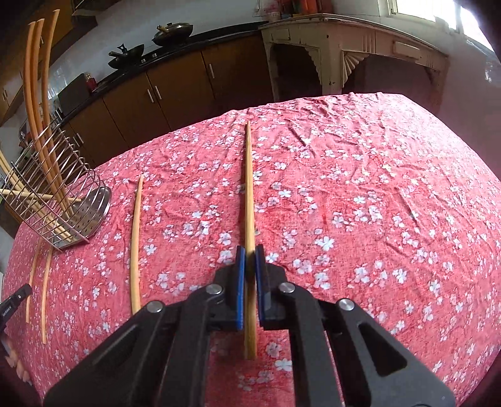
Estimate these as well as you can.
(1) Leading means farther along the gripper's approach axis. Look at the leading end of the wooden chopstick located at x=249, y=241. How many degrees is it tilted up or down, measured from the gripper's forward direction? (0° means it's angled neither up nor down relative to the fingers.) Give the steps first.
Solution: Ends: upper x=248, y=120; lower x=251, y=359
Axis, lower to upper (right, down, forward): x=-0.01, y=-0.76, z=0.65
Fingers: x=-0.01, y=-0.25, z=0.97
Result: Up by 35°.
